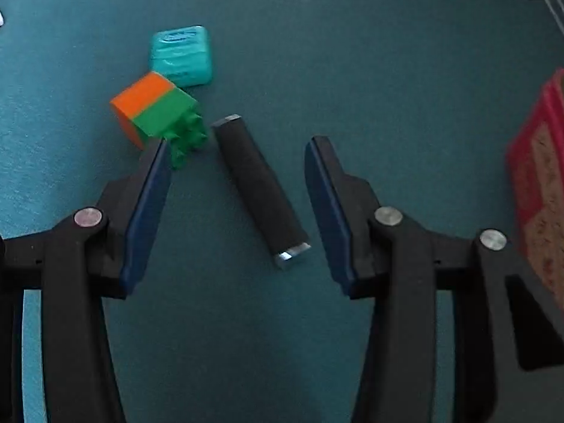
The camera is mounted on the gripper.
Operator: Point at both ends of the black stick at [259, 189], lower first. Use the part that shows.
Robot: [295, 260] and [224, 118]
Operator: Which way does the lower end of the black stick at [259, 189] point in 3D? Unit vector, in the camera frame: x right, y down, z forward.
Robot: x=0.42, y=0.81, z=-0.40
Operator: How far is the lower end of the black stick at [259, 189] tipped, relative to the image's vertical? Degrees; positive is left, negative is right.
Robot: -26
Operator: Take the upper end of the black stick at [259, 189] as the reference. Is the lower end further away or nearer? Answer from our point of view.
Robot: nearer
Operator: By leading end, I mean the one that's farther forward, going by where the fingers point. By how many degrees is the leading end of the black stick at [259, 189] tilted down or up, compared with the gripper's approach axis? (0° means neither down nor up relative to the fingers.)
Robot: 22° up
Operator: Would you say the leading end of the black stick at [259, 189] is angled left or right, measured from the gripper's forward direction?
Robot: left
